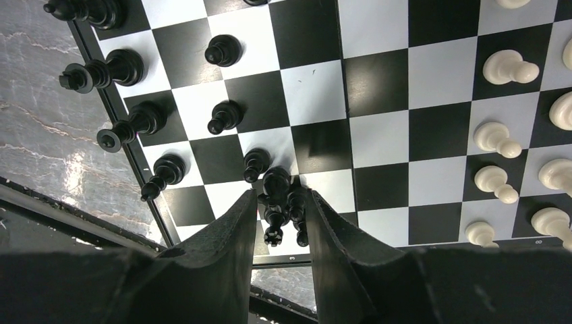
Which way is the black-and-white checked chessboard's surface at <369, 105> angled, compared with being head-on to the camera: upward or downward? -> Downward.
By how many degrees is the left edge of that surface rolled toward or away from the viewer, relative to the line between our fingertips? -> Away from the viewer by 6°.
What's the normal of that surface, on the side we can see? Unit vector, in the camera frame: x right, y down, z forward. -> (-0.10, 0.44, -0.89)
